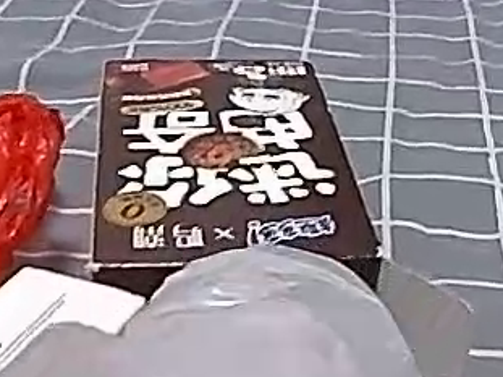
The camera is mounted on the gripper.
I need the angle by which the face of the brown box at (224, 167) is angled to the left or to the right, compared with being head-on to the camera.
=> Right by 2 degrees
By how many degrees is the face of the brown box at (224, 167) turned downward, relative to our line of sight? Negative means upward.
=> -59
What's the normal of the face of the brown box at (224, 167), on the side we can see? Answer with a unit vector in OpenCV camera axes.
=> [0.04, -0.85, -0.53]
